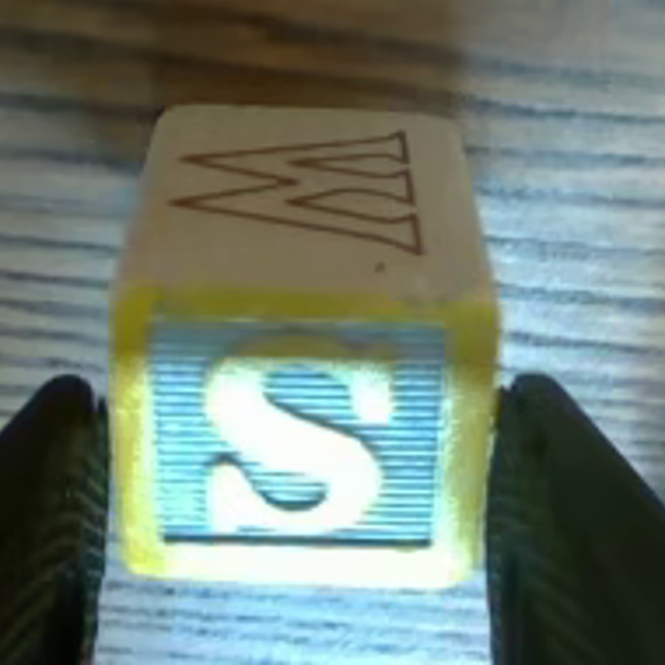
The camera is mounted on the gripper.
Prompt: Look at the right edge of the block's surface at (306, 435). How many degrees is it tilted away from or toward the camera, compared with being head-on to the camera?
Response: Toward by 2 deg.

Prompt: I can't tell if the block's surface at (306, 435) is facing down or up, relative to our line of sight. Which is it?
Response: Down.

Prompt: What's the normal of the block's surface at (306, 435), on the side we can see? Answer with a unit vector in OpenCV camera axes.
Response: x=0.00, y=0.45, z=-0.89

